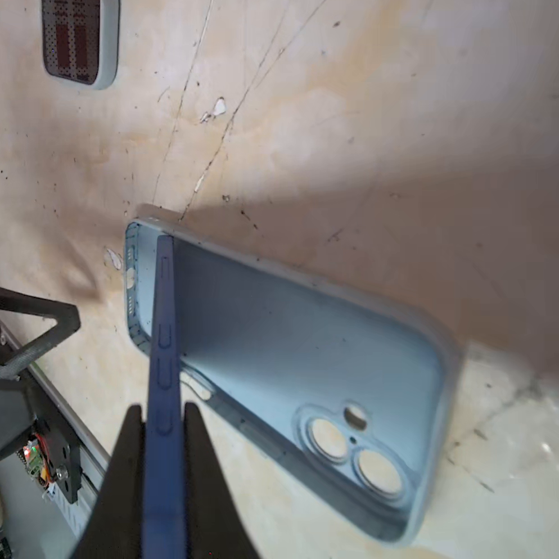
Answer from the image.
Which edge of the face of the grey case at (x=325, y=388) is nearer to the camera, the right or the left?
Right.
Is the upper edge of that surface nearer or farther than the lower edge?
Nearer.
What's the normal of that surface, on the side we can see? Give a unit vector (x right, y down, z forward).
x=-0.52, y=0.31, z=-0.79
